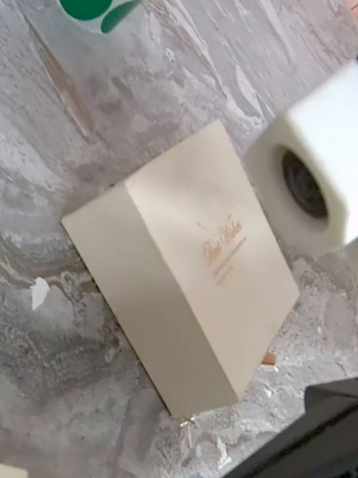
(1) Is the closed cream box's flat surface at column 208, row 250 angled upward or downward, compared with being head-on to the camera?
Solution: upward
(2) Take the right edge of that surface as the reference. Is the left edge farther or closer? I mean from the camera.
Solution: closer
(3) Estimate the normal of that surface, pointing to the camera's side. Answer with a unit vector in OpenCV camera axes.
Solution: x=0.76, y=-0.35, z=-0.55
